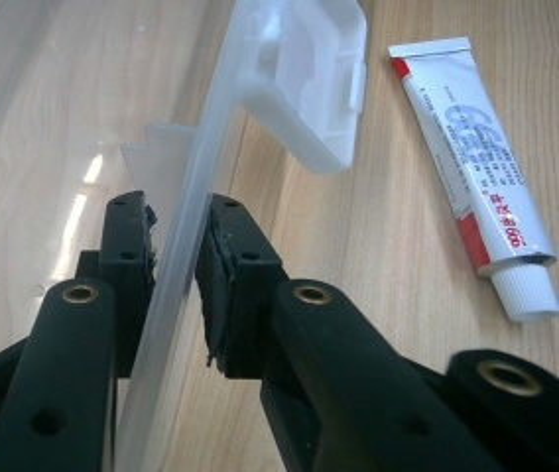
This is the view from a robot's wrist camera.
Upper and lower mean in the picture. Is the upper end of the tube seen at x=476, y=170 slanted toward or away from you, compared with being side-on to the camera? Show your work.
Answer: Ends: upper x=421, y=31; lower x=536, y=319
Axis, lower to upper (right, down, forward): [-0.09, -0.88, 0.47]
Result: away
